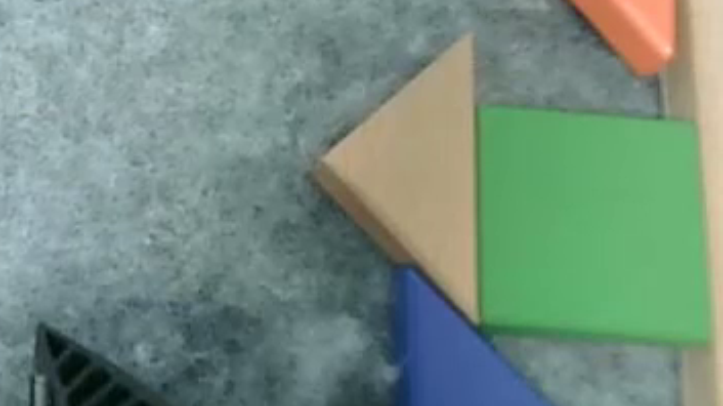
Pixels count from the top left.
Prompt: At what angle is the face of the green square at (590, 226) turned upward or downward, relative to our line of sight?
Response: Up by 14°

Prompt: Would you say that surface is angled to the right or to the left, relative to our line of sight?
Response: Right

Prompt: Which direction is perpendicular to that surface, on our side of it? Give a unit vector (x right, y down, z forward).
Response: x=0.28, y=-0.25, z=-0.93

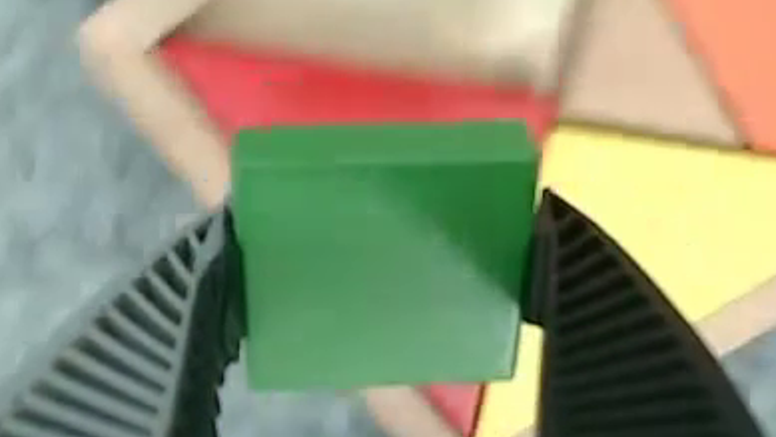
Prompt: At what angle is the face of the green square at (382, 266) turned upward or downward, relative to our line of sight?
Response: Down by 34°

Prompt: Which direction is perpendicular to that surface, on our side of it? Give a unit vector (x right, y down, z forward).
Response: x=0.07, y=0.52, z=-0.85

